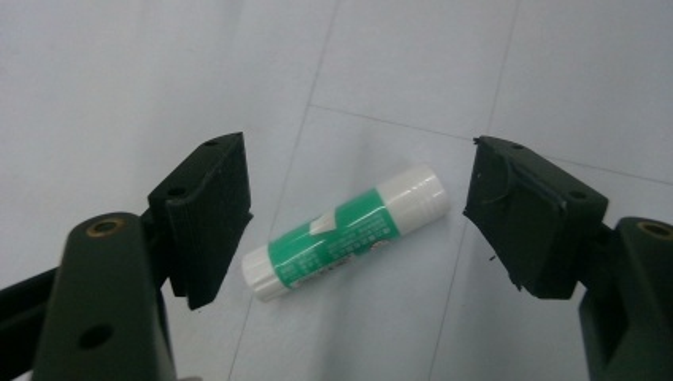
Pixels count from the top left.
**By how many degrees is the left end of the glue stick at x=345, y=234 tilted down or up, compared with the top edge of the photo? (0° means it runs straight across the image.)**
26 deg down

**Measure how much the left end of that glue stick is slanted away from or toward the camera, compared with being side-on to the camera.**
5 deg away

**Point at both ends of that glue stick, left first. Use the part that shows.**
x=247, y=282 and x=442, y=186

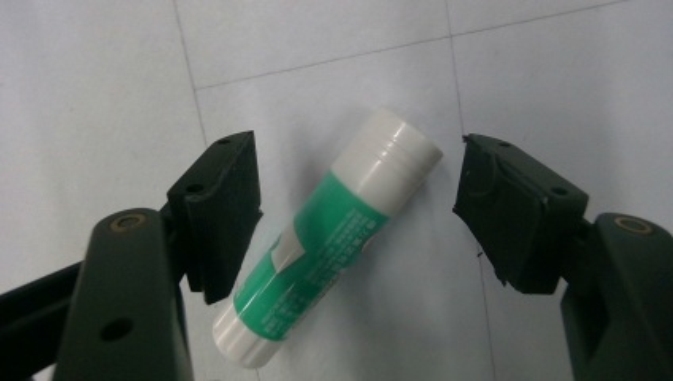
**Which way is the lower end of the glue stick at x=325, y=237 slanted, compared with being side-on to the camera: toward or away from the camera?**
Away

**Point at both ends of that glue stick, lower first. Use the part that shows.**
x=224, y=355 and x=417, y=130

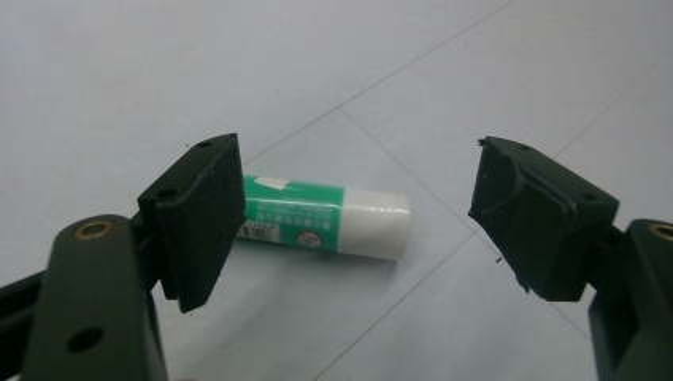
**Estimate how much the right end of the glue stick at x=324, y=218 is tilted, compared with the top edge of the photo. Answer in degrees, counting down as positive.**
10

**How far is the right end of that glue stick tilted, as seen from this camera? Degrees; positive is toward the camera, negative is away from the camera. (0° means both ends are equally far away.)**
2

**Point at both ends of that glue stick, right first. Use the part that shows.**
x=408, y=233 and x=240, y=203

